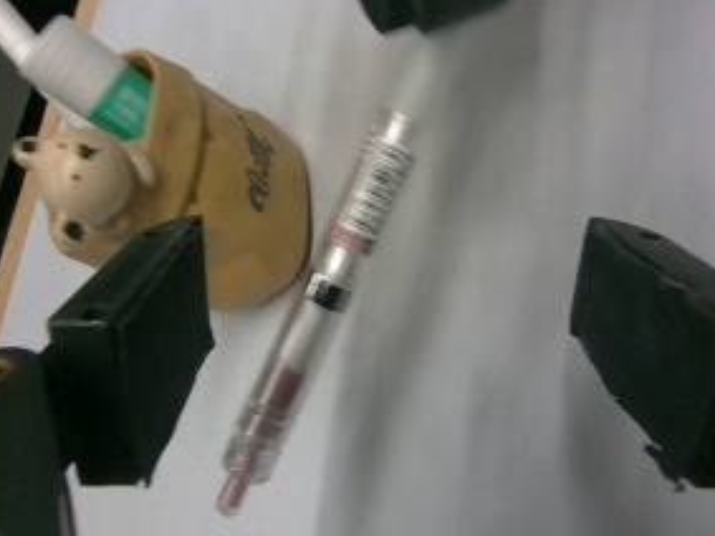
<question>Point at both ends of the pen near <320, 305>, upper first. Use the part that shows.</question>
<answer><406, 115> and <225, 514></answer>
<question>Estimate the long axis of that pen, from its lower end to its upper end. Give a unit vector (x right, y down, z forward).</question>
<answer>(0.41, -0.90, -0.14)</answer>
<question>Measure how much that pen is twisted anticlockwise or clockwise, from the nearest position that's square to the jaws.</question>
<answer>25 degrees clockwise.</answer>
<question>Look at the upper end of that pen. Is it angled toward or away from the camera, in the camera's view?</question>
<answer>Toward the camera.</answer>
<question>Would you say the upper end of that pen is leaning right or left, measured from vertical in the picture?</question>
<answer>Right.</answer>
